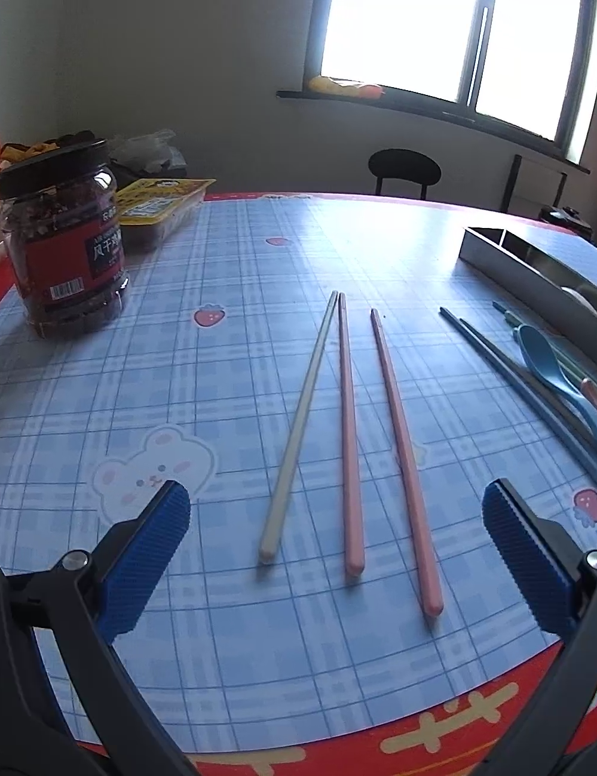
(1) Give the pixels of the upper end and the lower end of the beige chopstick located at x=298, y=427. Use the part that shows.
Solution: x=334, y=290 and x=264, y=563
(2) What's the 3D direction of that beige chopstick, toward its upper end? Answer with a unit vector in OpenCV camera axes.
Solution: (0.19, -0.66, 0.72)
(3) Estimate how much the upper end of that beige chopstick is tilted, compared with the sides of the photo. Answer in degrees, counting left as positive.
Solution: -14
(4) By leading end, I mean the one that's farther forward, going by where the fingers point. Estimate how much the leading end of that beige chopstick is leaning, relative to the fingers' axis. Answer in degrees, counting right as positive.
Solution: 8
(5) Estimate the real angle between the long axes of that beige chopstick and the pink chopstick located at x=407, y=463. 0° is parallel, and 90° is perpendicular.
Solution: 10°
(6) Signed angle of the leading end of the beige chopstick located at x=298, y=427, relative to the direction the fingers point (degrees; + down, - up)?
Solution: -26
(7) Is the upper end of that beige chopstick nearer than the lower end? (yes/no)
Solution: no
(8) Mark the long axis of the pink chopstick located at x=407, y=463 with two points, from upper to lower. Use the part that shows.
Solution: x=373, y=309 and x=434, y=617
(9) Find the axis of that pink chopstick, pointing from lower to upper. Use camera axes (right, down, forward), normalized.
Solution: (0.03, -0.69, 0.72)
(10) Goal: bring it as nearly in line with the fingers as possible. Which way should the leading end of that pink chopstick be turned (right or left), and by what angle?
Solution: turn it 3° right
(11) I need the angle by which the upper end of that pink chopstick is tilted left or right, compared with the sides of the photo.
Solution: 11° left
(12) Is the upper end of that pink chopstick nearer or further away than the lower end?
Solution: further away
